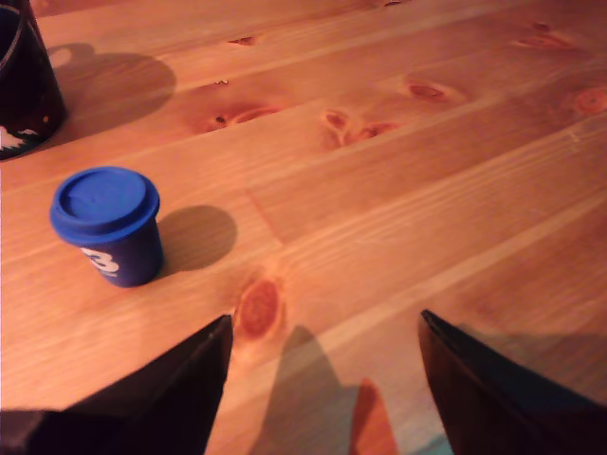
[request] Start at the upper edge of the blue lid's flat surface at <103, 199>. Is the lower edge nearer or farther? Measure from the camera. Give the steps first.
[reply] Normal (right, down, forward): (0.03, -0.65, -0.76)
Result: nearer
